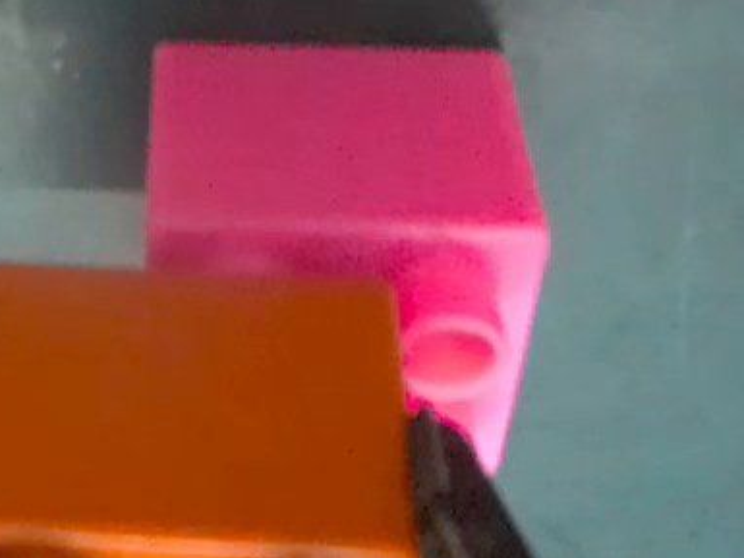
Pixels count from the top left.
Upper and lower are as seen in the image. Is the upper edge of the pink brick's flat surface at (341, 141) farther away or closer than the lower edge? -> Farther away.
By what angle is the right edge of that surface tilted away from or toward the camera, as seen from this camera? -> Away by 7 degrees.
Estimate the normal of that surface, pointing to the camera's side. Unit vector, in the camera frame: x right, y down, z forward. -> [0.10, -0.62, -0.78]
